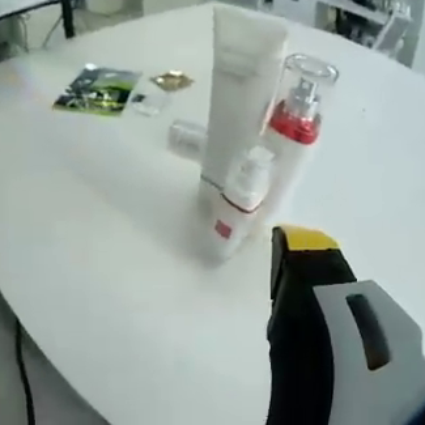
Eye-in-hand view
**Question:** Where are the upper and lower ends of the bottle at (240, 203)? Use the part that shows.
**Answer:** (259, 146) and (217, 258)

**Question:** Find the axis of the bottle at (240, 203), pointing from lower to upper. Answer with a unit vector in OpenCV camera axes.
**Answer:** [0.20, -0.69, -0.70]

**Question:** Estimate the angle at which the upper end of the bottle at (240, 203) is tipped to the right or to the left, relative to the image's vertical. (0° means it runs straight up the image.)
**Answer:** Right by 21 degrees

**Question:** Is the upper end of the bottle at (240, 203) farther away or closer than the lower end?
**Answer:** Closer

